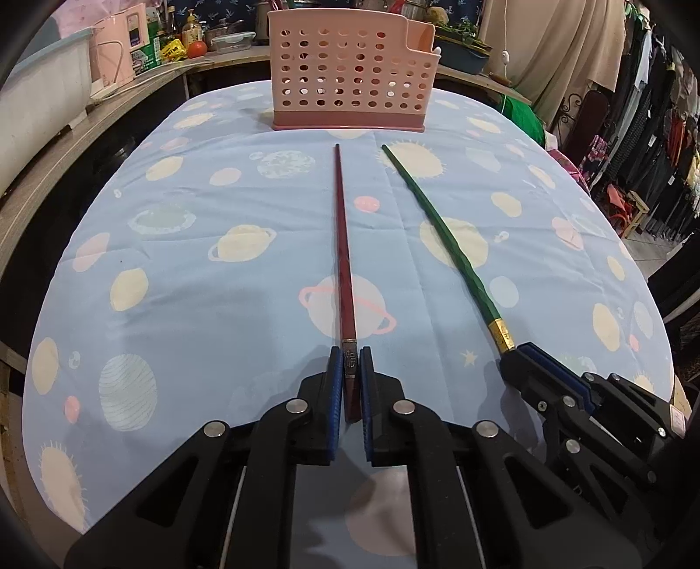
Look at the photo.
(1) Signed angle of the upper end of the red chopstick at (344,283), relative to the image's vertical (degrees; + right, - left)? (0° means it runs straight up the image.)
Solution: -3
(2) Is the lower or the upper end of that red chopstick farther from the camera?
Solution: the upper end
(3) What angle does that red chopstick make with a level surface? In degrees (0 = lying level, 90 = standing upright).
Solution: 0°
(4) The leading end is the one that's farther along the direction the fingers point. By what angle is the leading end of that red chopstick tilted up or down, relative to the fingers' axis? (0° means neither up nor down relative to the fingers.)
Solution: up by 41°
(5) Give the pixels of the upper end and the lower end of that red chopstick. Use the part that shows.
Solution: (337,144) and (353,422)
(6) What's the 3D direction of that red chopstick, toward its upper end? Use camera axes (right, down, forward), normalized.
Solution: x=-0.06, y=-0.83, z=0.55
